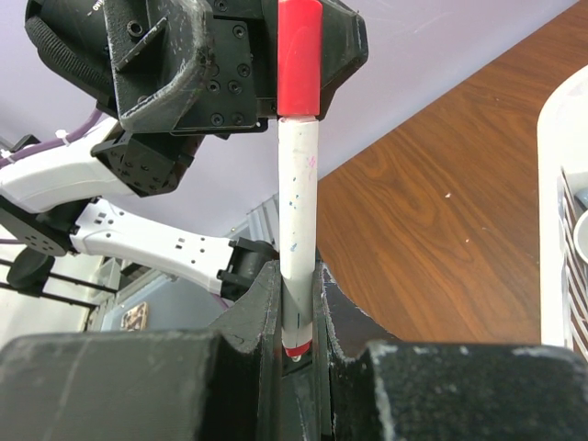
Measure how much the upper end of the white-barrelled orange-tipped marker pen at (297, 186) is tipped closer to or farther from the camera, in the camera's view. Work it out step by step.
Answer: Ends: upper (298, 0); lower (296, 356)
Axis, lower to upper (right, down, forward): (0.00, -0.93, -0.37)
Result: 21 deg closer to the camera.
